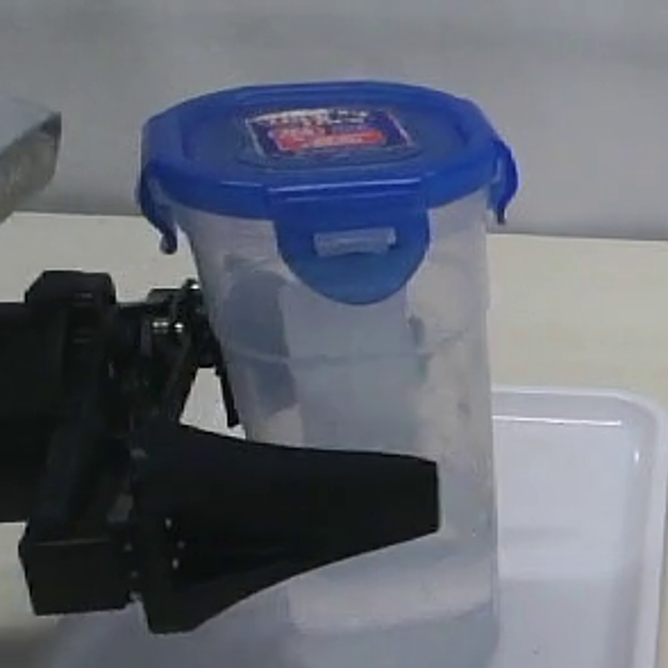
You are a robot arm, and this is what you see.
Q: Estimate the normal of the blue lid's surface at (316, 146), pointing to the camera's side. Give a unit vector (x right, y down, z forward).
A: [-0.12, -0.88, -0.47]
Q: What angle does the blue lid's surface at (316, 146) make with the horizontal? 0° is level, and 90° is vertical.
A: 2°
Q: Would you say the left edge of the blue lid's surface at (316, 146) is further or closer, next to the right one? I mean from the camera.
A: Further
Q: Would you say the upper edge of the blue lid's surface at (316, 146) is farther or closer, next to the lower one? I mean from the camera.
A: Farther
